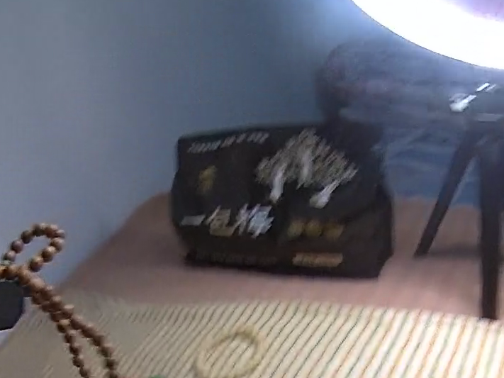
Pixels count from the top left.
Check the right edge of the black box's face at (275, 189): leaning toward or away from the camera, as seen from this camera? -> toward the camera
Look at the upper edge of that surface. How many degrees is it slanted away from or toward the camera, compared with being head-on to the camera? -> away from the camera by 6°
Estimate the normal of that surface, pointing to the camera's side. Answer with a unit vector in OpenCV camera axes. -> x=-0.52, y=-0.08, z=-0.85
